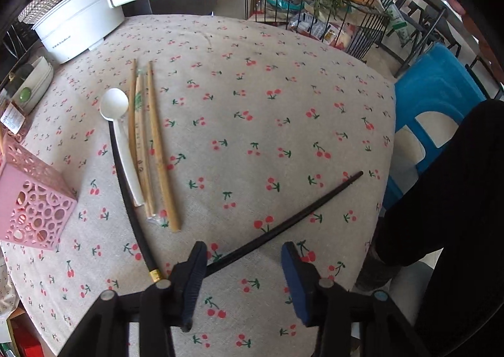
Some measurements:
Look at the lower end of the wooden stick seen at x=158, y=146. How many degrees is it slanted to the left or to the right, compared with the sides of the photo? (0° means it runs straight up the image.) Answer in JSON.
{"direction": "right", "degrees": 9}
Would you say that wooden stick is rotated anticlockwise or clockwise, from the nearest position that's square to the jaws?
anticlockwise
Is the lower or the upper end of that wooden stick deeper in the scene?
the upper end
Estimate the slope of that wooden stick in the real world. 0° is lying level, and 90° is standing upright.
0°
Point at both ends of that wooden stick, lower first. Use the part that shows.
x=176, y=231 and x=150, y=61
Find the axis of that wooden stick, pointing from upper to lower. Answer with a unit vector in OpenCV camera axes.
x=0.36, y=0.87, z=-0.35
